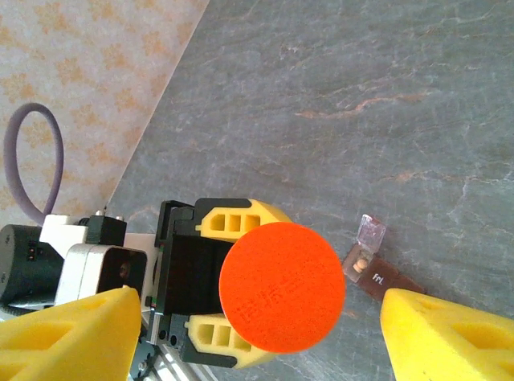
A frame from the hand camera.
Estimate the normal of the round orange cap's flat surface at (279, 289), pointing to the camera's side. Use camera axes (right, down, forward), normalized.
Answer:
[-0.01, -0.30, -0.96]
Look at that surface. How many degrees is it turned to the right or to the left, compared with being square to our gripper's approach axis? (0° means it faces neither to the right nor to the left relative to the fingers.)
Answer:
0 degrees
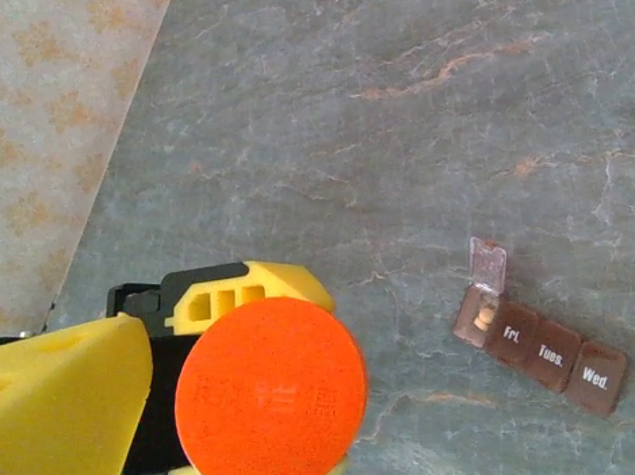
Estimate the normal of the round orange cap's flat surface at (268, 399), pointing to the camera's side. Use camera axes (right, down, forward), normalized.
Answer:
[-0.06, -0.26, -0.96]
